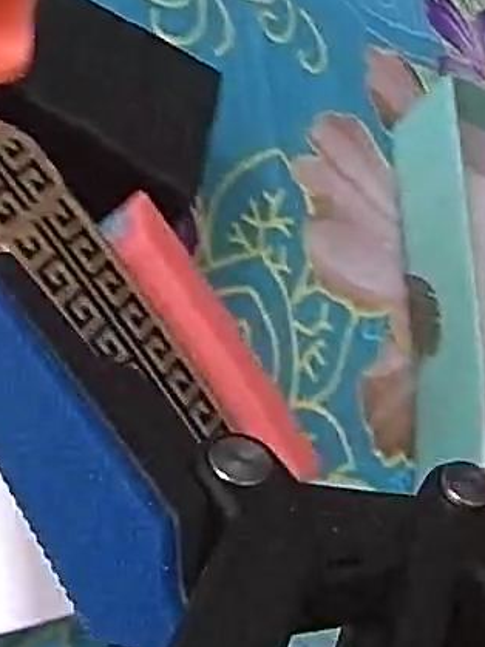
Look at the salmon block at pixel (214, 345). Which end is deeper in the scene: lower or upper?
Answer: Lower
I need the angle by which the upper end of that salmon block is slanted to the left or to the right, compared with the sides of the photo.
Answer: Left by 36 deg
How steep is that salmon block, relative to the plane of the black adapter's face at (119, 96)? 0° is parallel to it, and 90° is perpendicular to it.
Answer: 0 deg
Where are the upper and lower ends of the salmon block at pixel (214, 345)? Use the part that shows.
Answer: (114, 211) and (307, 481)
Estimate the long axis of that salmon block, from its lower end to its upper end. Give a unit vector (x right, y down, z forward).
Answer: (-0.62, -0.77, -0.16)
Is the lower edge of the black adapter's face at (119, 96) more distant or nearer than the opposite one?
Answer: Nearer
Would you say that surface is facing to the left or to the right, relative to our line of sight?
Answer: Right
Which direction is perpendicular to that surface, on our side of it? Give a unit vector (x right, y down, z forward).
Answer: (0.60, -0.34, -0.73)
